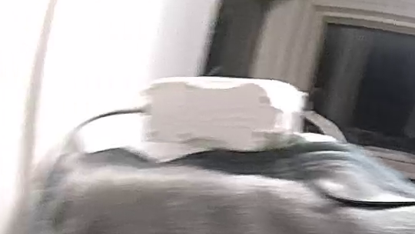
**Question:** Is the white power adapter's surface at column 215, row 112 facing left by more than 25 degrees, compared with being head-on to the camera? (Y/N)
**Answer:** Y

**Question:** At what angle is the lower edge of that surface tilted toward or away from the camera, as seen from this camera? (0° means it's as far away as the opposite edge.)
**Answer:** 2 degrees away from the camera

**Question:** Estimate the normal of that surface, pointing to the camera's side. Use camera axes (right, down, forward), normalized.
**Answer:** (-0.65, 0.03, -0.76)

